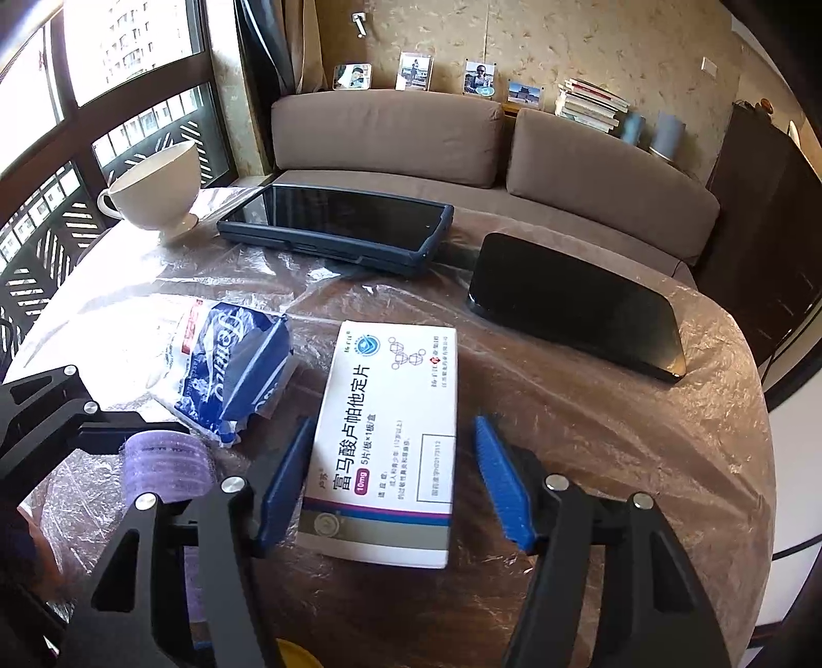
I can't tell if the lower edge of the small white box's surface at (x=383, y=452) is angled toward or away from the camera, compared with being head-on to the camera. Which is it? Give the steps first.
Normal (right, down, forward): x=0.03, y=-0.60, z=-0.80
Result: Toward.
